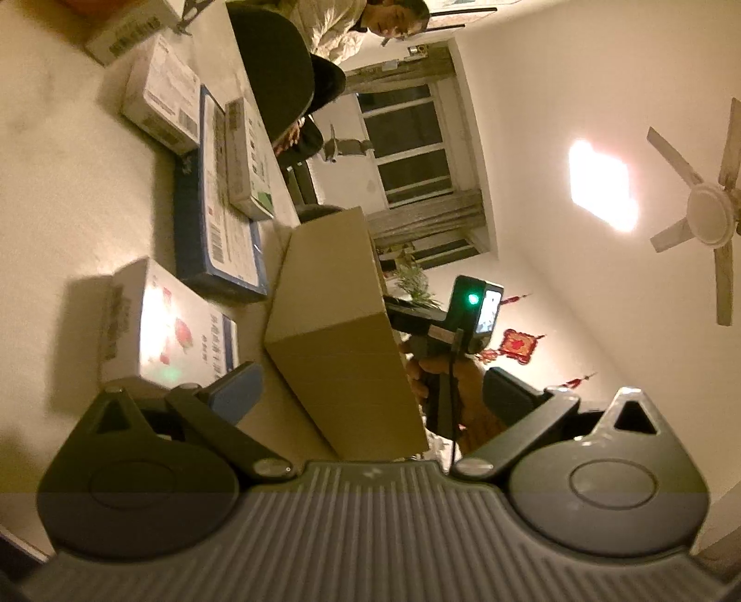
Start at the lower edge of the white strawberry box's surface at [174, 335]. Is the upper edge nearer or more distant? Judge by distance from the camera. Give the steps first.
Normal (right, down, forward): [0.96, -0.28, -0.06]
Result: more distant
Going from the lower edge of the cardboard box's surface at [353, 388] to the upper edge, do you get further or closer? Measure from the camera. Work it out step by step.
Normal (right, down, forward): [0.08, 0.55, -0.83]
Result: closer
